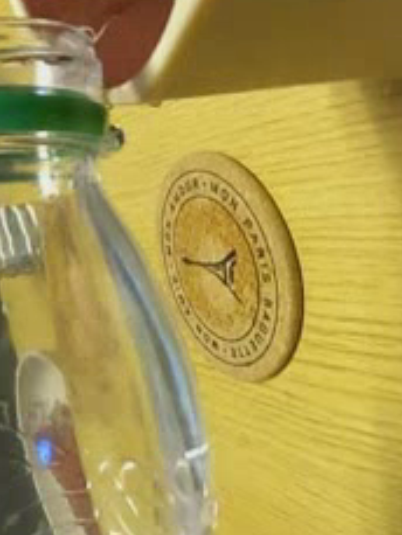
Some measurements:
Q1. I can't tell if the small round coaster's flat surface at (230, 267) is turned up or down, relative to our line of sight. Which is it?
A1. Down.

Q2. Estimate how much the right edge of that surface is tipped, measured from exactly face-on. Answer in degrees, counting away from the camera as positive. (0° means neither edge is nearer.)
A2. -58

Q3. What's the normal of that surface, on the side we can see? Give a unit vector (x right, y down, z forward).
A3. x=-0.86, y=0.13, z=-0.49

